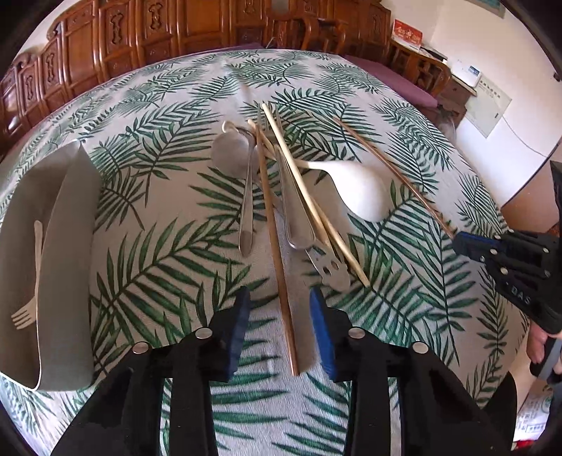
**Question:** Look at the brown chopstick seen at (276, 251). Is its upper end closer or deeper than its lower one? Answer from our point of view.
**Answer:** deeper

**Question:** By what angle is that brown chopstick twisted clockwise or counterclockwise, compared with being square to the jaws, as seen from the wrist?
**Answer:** CCW by 11°

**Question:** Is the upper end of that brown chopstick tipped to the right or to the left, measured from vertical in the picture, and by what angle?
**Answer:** left by 9°

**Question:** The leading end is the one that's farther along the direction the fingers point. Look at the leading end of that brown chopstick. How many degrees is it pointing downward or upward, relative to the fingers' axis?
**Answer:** up by 49°

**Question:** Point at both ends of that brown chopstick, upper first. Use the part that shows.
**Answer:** (257, 125) and (296, 376)

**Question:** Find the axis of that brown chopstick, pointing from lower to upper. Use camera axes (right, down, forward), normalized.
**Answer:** (-0.15, -0.87, 0.47)

